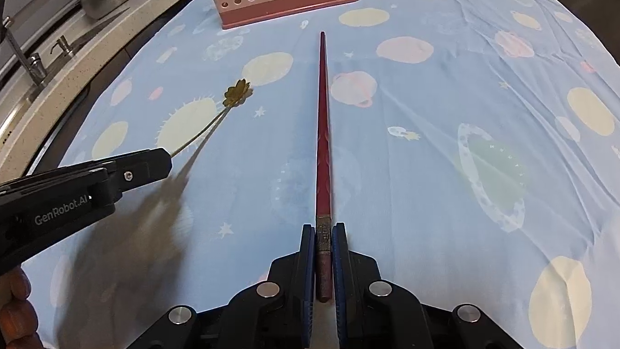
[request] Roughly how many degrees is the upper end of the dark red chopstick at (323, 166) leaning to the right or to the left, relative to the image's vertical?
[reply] 0 degrees
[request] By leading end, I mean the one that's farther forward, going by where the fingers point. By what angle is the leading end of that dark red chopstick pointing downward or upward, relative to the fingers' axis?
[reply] 34 degrees up
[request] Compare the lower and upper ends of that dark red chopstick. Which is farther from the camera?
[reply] Upper
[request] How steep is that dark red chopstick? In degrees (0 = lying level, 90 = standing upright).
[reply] 4 degrees
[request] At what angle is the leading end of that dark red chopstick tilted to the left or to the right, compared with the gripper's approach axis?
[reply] 1 degree left
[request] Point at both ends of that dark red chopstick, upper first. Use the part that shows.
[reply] (322, 31) and (324, 301)
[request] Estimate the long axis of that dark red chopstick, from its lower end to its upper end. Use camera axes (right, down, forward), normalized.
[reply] x=0.03, y=-0.78, z=0.62
